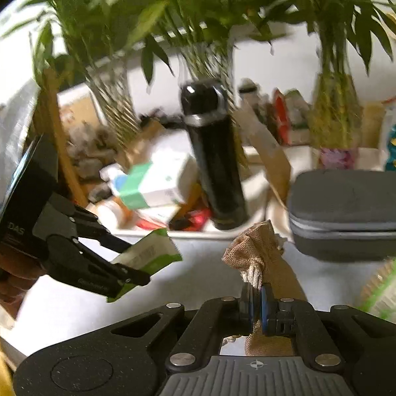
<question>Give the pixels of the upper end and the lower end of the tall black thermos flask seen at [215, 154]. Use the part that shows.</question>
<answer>[200, 80] and [231, 228]</answer>
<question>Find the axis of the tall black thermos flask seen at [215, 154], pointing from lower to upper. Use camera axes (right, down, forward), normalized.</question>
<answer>[-0.25, -0.78, -0.58]</answer>
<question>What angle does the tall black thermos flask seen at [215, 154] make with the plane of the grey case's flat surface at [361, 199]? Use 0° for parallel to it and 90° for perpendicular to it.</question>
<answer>82°</answer>
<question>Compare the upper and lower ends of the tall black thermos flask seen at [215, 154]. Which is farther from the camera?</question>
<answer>The lower end</answer>
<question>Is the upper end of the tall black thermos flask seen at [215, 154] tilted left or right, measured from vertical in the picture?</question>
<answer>Left</answer>
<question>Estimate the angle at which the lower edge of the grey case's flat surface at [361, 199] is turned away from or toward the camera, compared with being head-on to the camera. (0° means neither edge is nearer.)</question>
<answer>Toward the camera by 57°</answer>
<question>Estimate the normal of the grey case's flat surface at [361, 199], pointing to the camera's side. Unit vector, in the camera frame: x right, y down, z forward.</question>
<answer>[-0.30, -0.83, -0.46]</answer>
